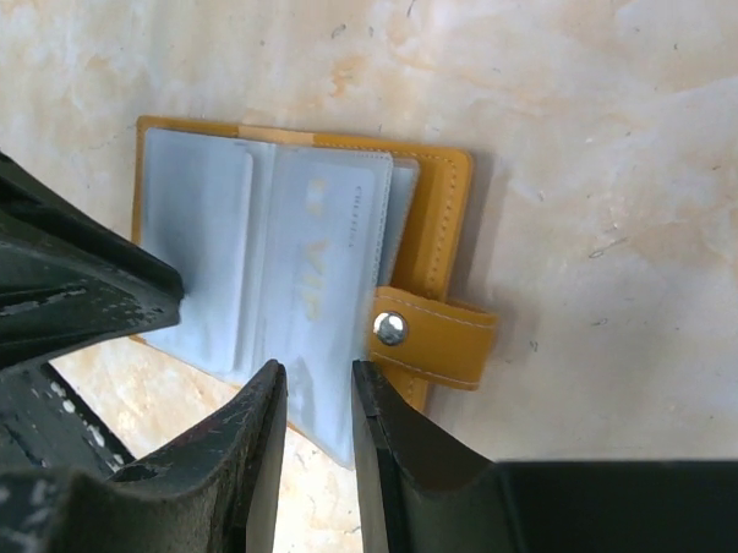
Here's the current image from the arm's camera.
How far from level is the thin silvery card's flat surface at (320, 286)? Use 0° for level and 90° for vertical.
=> 10°
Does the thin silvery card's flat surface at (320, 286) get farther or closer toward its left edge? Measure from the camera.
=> Farther
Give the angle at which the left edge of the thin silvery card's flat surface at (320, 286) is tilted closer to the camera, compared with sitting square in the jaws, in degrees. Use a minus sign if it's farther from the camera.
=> -47
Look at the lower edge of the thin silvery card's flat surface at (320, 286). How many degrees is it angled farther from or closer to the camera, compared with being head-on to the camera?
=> 3° farther
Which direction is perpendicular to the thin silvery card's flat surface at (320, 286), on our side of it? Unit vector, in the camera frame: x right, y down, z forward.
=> x=-0.68, y=0.02, z=-0.73
